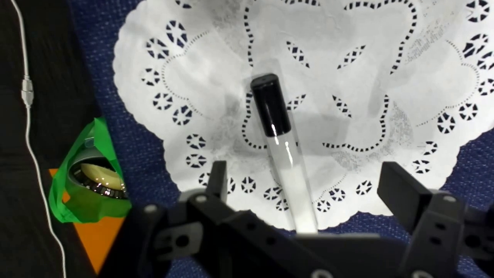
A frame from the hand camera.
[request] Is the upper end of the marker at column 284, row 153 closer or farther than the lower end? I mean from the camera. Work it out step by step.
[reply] Ends: upper column 260, row 76; lower column 309, row 234
Axis, lower to upper (right, down, forward): [-0.31, -0.80, -0.51]
Result: Closer
